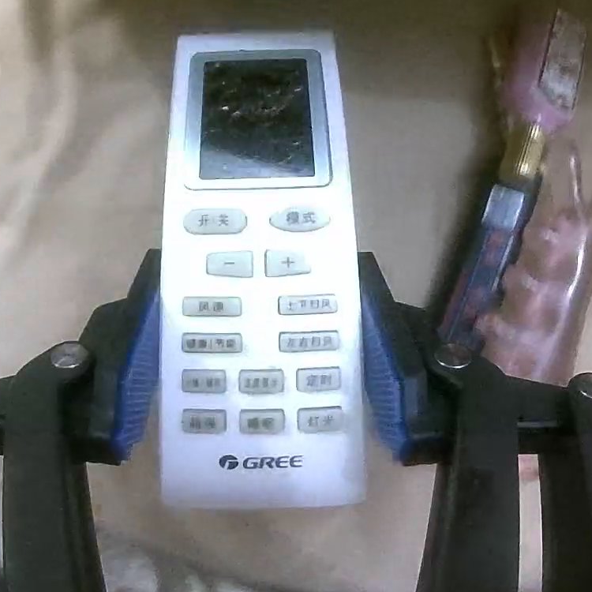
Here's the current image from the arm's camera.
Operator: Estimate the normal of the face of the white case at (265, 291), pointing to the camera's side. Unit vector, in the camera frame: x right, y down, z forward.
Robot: [0.02, -0.14, -0.99]
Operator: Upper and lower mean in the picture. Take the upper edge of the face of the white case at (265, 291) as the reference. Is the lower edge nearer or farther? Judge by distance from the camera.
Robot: Nearer
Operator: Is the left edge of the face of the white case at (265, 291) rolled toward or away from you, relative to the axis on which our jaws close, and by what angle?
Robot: 3 degrees away from me
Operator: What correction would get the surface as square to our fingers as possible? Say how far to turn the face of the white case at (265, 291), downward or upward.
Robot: Turn it 41 degrees downward
